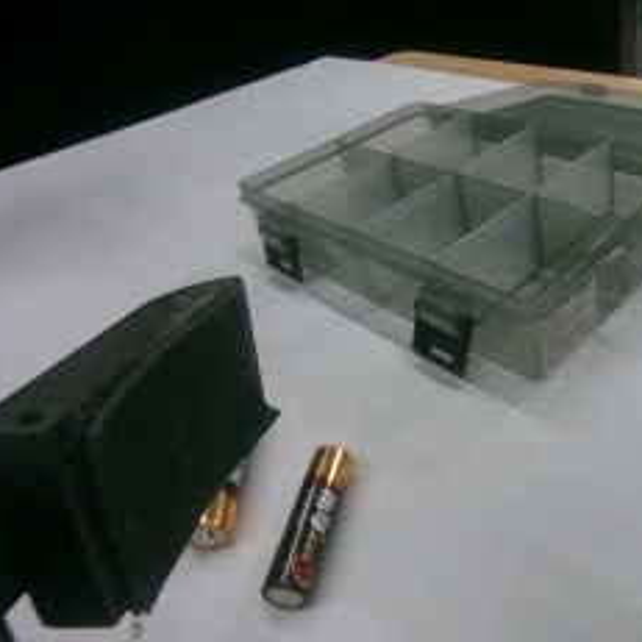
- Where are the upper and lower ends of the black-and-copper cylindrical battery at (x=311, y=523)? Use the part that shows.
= (x=338, y=447) and (x=281, y=606)
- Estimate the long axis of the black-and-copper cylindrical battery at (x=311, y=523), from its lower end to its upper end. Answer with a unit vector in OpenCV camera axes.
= x=0.29, y=-0.62, z=0.73
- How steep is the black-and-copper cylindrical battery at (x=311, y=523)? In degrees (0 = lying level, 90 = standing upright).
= 1 degree
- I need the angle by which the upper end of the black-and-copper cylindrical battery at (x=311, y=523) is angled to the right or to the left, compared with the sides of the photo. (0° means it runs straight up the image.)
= To the right by 20 degrees
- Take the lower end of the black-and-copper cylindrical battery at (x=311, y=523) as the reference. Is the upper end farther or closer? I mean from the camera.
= Farther
